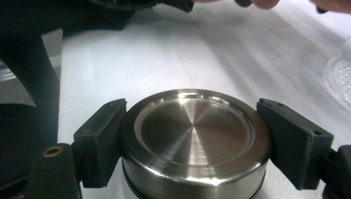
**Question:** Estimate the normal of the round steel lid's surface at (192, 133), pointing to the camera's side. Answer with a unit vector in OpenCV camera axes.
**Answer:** x=0.00, y=-0.75, z=-0.66

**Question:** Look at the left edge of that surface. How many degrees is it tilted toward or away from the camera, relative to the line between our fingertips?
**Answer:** 1 degree away from the camera

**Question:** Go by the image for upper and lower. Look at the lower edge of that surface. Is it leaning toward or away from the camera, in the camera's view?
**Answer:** Toward the camera

